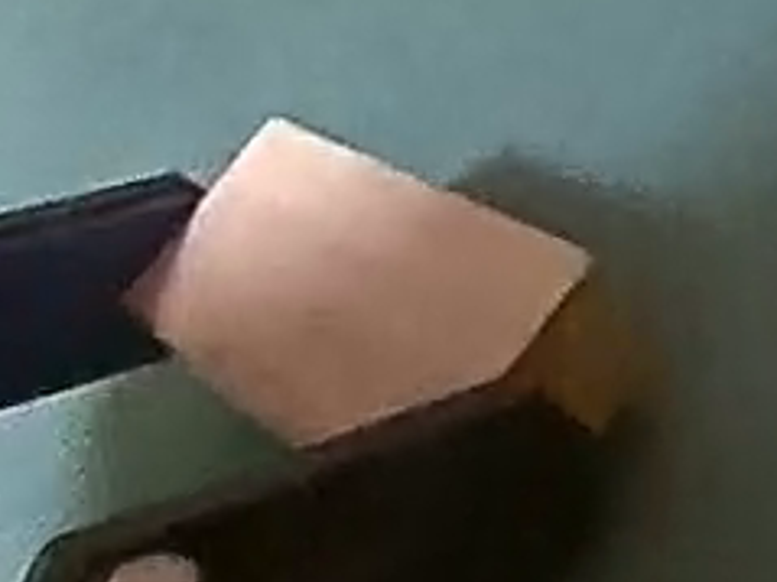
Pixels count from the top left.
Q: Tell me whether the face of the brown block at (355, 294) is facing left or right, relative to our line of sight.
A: left
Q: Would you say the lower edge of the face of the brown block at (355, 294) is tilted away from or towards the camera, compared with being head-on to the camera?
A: towards
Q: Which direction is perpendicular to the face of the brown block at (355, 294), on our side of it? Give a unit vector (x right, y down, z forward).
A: (-0.60, -0.54, -0.59)
